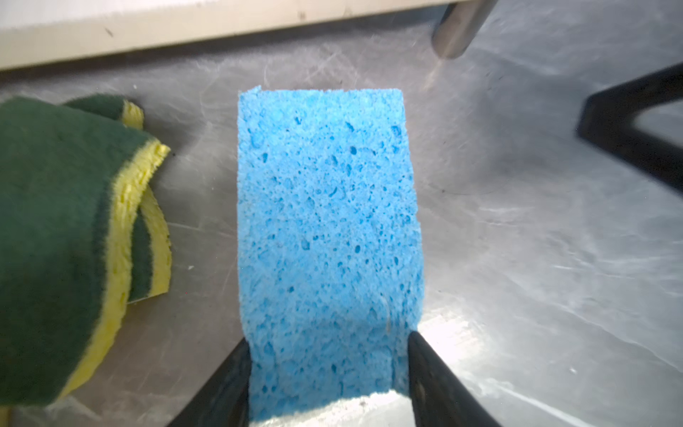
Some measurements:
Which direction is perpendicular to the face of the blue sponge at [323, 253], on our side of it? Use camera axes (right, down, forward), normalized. (0.12, -0.21, -0.97)
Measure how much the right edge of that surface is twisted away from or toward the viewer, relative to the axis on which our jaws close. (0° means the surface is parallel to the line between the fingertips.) away by 5°
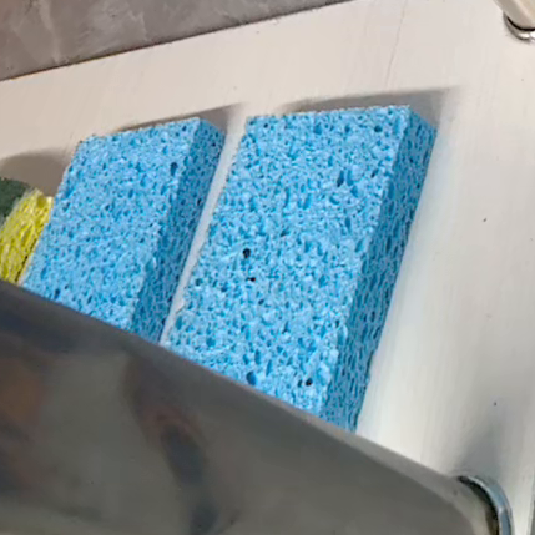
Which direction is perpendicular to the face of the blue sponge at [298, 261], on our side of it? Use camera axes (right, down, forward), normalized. (-0.68, -0.36, -0.64)
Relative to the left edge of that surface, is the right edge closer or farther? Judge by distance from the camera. closer
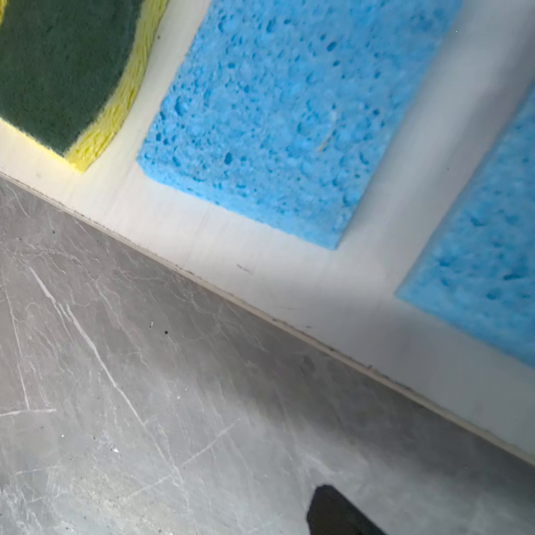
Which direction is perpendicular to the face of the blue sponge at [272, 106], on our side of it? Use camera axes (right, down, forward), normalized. (-0.06, -0.24, -0.97)
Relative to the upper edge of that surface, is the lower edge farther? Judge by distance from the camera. no
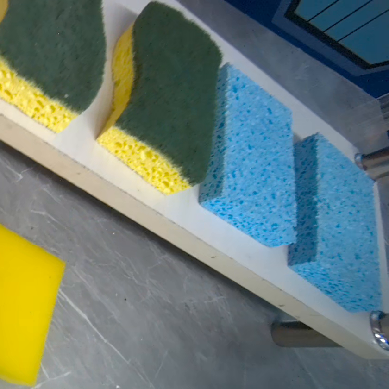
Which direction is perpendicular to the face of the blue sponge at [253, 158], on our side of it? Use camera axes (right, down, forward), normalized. (0.80, -0.35, -0.48)
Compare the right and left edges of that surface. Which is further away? right
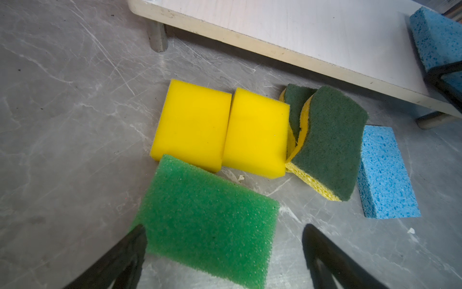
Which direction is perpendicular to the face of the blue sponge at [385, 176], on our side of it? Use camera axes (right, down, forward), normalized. (0.24, -0.31, -0.92)
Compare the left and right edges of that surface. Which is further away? right
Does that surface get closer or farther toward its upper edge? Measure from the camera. farther
